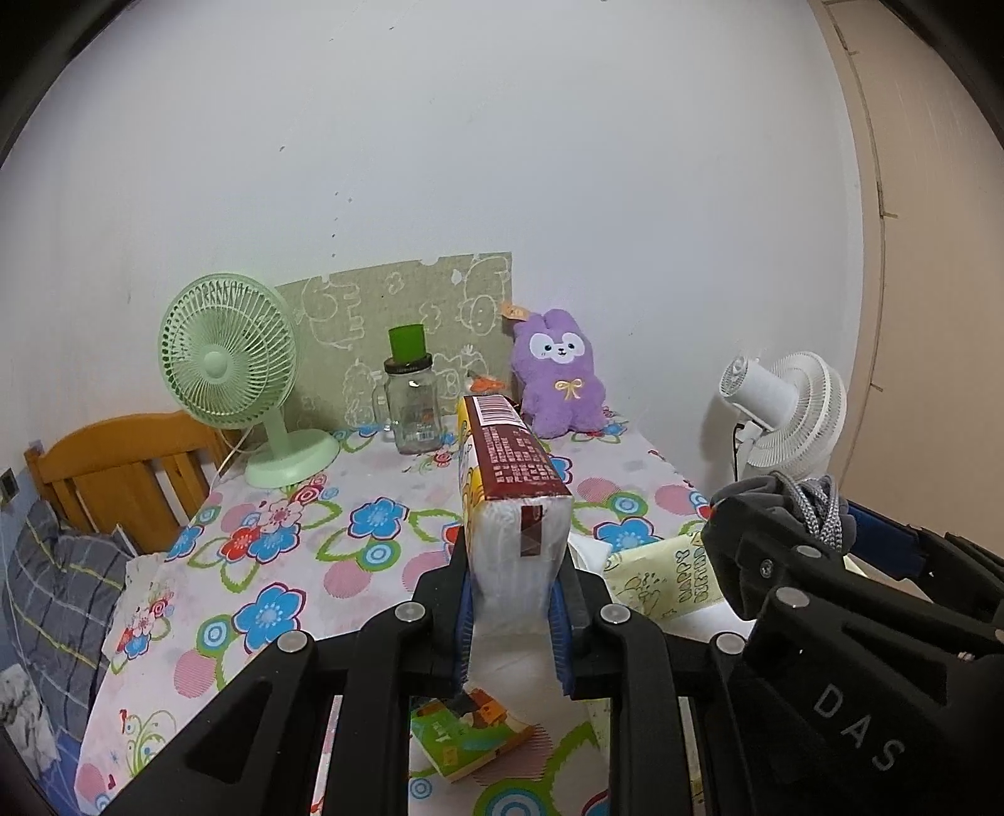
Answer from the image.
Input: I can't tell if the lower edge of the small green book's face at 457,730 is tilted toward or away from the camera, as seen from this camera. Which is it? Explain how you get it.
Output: Normal (right, down, forward): [-0.06, -0.89, -0.46]
Result: Toward the camera.
